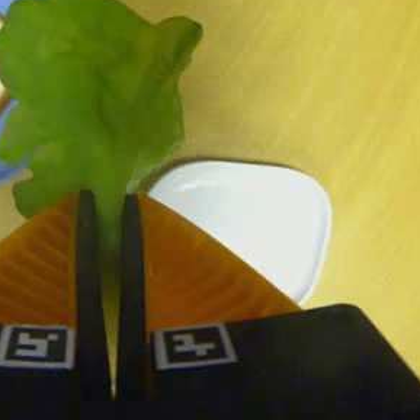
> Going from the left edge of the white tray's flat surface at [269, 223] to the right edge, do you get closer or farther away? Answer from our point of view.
Farther away.
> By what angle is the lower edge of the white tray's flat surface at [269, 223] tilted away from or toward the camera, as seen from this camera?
Away by 10°.
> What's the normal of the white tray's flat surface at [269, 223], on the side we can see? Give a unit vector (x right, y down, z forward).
(0.08, 0.14, -0.99)
